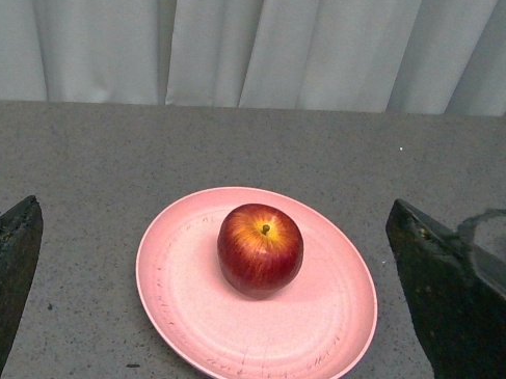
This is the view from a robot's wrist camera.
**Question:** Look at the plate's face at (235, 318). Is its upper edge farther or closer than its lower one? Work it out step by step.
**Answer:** Normal (right, down, forward): (0.19, -0.72, -0.67)
Result: farther

